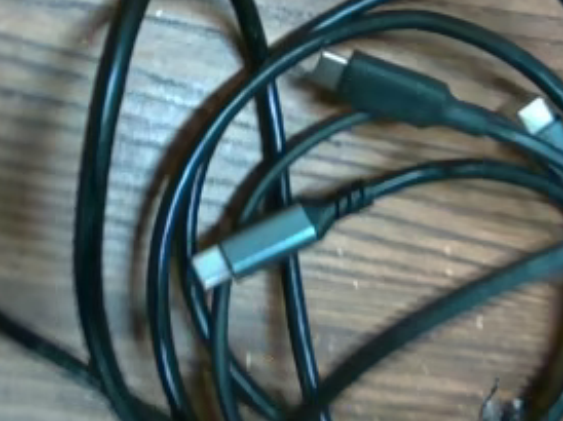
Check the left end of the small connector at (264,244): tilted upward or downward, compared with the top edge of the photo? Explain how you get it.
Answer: Ends: left (195,275); right (334,211)
Result: downward
